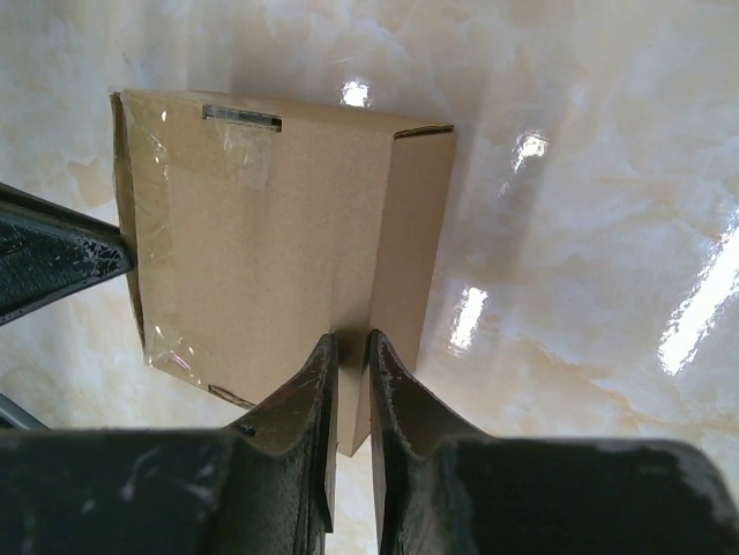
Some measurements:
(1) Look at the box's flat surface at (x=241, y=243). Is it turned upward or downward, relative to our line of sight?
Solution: down
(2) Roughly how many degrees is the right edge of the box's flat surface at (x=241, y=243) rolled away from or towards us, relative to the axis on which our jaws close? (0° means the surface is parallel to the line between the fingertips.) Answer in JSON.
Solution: {"direction": "towards", "degrees": 25}
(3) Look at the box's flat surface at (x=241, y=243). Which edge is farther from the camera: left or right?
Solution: the left edge
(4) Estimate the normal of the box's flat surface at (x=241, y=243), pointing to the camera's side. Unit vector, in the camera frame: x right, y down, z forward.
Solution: [-0.42, 0.31, -0.85]
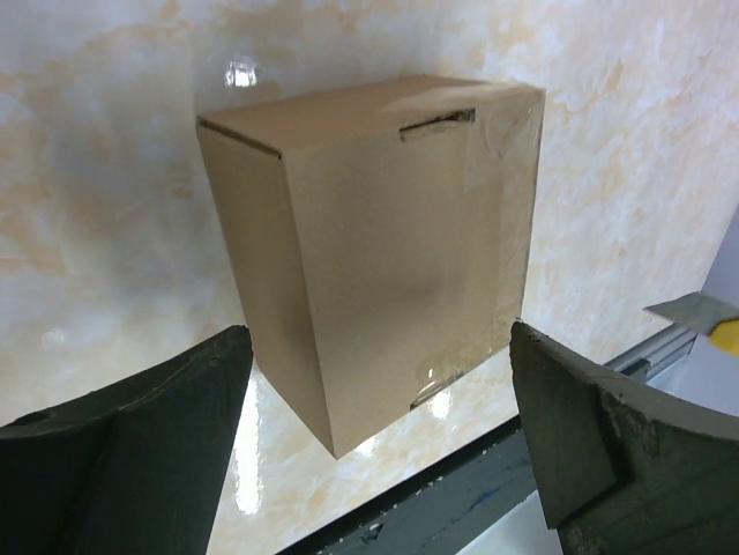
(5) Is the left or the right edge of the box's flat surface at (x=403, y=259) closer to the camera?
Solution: the left edge
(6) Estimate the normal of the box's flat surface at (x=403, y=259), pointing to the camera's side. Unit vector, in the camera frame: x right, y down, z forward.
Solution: [0.60, 0.37, -0.71]
